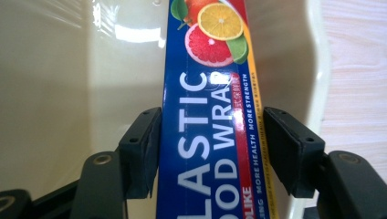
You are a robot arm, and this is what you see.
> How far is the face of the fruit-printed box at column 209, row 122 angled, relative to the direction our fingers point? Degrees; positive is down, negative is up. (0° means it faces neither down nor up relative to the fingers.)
-36
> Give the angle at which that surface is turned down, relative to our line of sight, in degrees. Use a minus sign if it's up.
-15
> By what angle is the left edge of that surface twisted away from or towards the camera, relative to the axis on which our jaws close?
towards the camera by 4 deg
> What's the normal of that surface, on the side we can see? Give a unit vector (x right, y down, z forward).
x=0.06, y=-0.32, z=-0.94
